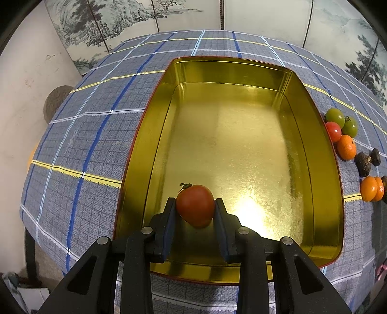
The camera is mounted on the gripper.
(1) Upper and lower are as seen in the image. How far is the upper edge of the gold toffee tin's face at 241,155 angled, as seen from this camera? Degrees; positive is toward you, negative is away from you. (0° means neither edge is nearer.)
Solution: -28
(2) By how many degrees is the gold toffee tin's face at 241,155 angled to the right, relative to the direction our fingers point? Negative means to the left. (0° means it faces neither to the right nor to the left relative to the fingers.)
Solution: -7
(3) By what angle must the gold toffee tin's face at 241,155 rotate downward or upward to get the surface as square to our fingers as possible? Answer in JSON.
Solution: {"turn": "down", "degrees": 40}
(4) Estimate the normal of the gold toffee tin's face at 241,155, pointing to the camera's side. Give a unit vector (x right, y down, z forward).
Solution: (-0.09, -0.45, -0.89)
